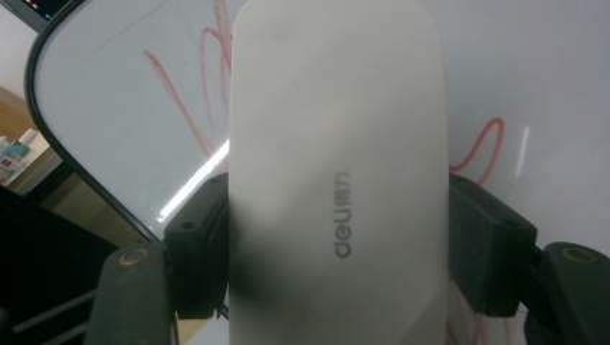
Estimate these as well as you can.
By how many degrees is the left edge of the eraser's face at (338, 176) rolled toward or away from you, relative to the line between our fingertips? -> Toward me by 1 degree
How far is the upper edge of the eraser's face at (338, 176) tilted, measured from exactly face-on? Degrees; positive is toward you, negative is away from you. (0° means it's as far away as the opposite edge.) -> -1
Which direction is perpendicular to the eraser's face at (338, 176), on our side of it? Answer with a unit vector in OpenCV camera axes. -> x=0.02, y=-0.02, z=-1.00
